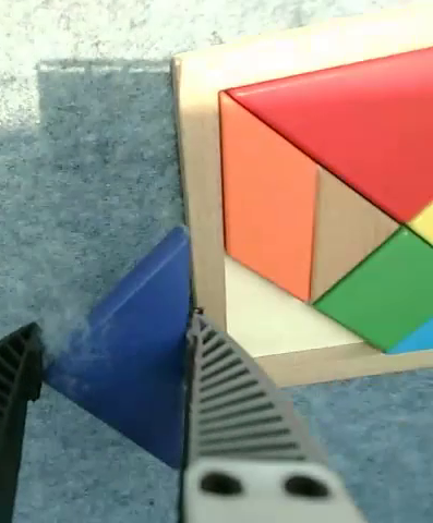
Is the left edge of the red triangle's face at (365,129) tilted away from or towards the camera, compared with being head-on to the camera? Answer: towards the camera
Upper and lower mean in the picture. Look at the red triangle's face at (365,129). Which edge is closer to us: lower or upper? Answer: the upper edge
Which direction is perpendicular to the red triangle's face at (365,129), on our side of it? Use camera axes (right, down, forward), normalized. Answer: [0.21, 0.51, -0.84]
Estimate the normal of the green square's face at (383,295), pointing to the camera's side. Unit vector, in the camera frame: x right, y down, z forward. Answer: [0.19, 0.53, -0.83]
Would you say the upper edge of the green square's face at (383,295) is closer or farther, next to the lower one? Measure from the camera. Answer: closer
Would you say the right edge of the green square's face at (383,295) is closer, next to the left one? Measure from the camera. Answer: no
